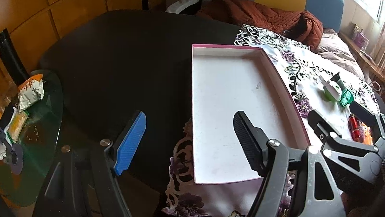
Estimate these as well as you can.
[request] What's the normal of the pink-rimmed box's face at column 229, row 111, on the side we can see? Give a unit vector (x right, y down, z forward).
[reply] x=0.03, y=-0.56, z=-0.83
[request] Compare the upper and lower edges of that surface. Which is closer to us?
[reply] The lower edge
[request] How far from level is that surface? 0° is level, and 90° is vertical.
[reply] 0 deg
